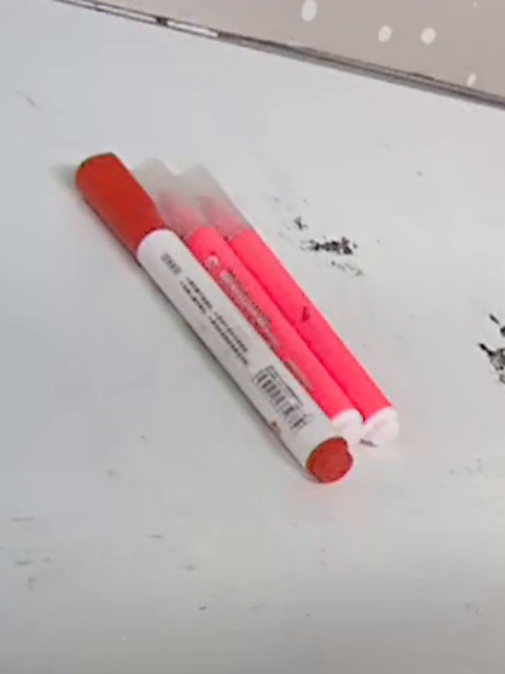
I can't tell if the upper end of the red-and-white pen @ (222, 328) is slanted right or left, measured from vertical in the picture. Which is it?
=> left
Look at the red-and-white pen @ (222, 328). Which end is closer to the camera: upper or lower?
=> the lower end
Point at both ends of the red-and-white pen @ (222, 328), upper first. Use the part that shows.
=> (86, 160) and (341, 477)
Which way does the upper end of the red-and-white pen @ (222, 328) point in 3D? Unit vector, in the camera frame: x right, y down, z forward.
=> [-0.50, -0.62, 0.60]
